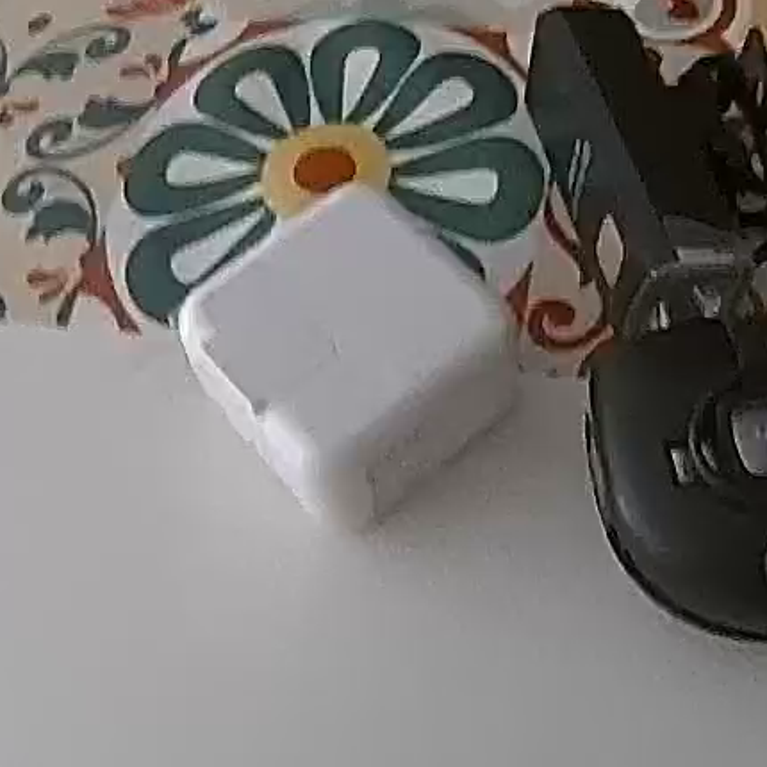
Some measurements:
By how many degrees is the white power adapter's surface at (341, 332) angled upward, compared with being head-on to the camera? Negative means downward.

30

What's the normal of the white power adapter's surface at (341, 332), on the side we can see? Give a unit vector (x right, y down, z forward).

[-0.09, -0.46, -0.88]

